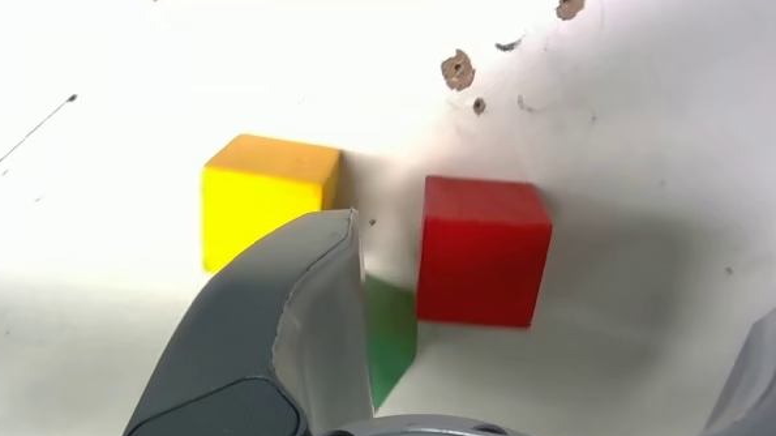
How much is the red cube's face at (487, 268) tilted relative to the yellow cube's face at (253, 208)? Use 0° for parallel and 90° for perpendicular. 4°
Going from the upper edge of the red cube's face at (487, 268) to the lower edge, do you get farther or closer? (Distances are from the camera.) Farther
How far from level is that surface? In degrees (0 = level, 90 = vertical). 5°
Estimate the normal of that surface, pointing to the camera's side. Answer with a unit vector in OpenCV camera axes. [-0.05, 0.33, -0.94]
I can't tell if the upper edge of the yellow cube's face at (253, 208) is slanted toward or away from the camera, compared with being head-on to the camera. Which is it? Toward the camera
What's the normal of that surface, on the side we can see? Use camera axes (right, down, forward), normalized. [-0.06, 0.39, -0.92]
